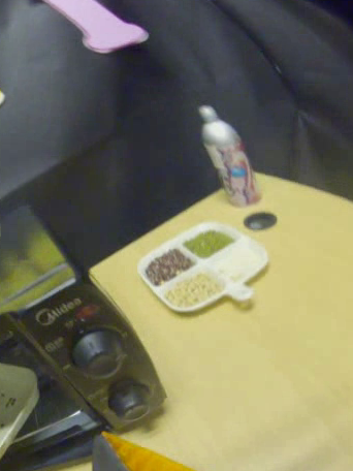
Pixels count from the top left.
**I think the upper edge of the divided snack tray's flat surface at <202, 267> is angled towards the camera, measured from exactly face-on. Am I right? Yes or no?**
no

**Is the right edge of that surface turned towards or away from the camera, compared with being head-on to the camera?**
towards the camera

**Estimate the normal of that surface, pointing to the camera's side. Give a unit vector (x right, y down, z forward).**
(-0.30, -0.82, -0.49)

